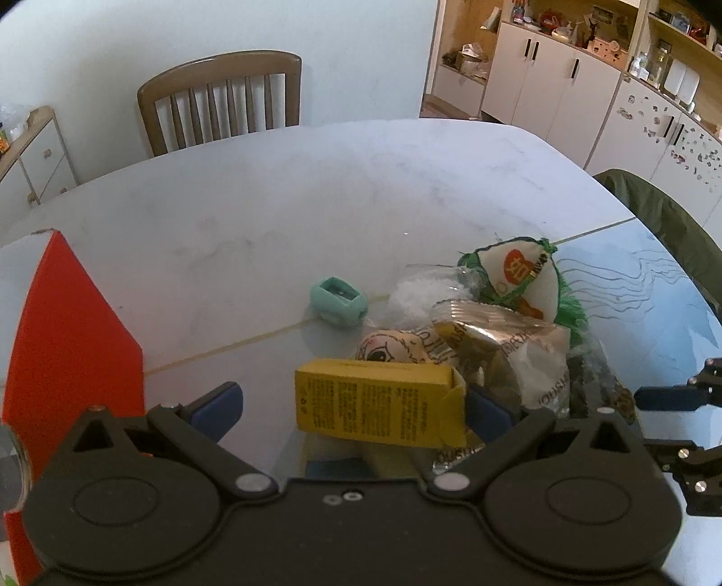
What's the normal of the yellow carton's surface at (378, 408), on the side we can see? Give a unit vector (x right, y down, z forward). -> x=-0.31, y=-0.01, z=-0.95
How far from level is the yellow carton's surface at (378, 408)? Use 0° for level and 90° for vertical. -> 45°
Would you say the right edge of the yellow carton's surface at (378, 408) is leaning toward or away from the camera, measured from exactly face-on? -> toward
